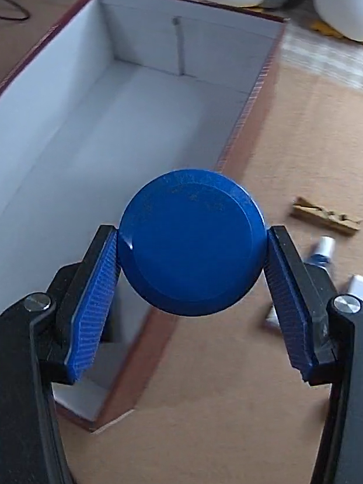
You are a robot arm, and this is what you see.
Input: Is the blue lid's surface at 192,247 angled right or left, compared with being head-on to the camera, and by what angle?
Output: 3 deg left
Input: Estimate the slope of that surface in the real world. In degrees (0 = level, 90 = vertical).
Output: 20 deg
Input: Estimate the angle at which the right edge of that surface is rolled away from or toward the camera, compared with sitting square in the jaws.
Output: 3 deg toward
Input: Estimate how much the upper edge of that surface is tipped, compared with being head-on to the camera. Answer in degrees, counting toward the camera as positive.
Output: 2
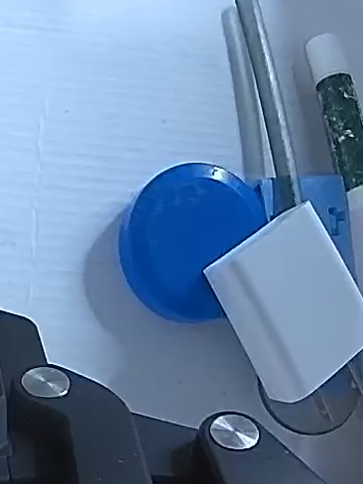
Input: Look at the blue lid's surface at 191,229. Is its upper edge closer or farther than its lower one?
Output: Farther
